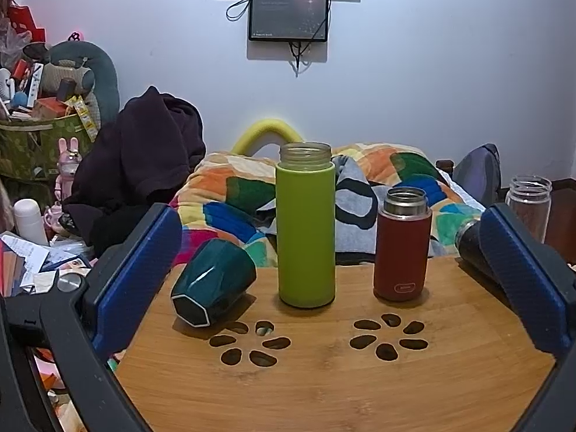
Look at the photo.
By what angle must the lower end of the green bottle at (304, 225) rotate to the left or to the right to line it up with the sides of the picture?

Turn it to the left by 1 degree.

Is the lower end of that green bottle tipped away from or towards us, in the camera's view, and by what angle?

Away from us by 24 degrees.

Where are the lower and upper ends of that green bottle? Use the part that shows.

(307, 308) and (303, 143)

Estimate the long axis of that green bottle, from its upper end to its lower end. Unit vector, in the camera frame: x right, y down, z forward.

x=0.02, y=0.93, z=0.36

